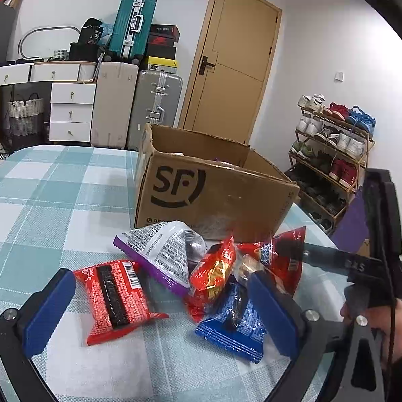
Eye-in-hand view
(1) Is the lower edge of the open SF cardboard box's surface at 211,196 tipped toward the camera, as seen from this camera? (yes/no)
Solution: No.
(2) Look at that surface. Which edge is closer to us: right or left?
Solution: Left.
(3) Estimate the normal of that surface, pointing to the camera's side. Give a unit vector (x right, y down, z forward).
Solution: [0.21, 0.53, -0.82]
